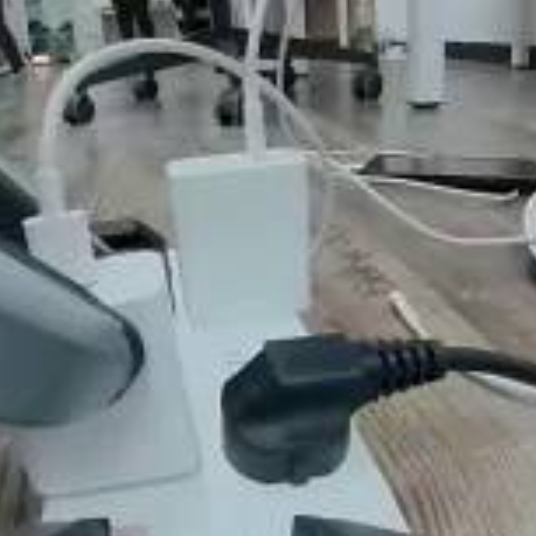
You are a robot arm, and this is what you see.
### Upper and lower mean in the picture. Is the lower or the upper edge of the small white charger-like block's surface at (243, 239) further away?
lower

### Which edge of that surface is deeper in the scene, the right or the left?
right

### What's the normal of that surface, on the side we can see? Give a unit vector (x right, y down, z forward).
(0.18, 0.38, -0.91)

